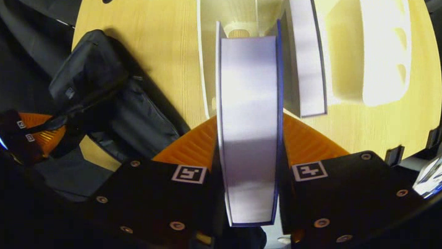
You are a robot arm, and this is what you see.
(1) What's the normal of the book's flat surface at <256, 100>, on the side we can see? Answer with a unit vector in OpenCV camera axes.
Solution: [-0.15, 0.26, -0.95]
